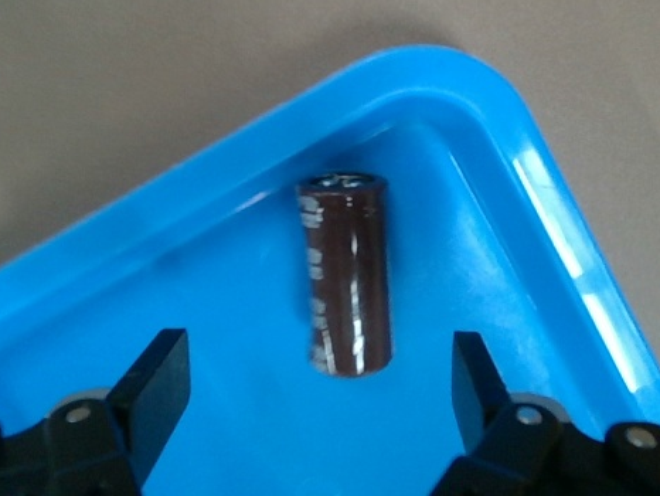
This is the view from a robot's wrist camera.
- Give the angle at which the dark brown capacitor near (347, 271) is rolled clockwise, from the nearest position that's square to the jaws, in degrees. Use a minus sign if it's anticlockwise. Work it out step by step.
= Ends: lower (353, 376); upper (341, 172)
Axis, upper to lower (right, down, forward): (0.07, 0.93, 0.35)
Fingers: (0.05, -0.24, 0.97)
Result: -2
